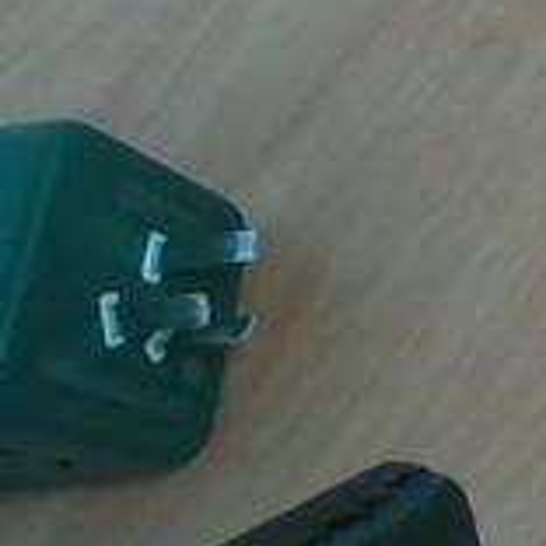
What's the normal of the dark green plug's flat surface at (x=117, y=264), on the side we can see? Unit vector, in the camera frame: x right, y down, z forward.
(0.80, -0.08, -0.59)
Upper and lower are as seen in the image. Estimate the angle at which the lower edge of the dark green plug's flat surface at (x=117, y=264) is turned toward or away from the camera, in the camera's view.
7 degrees toward the camera
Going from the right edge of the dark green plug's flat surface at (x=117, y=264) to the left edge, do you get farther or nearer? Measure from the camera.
nearer
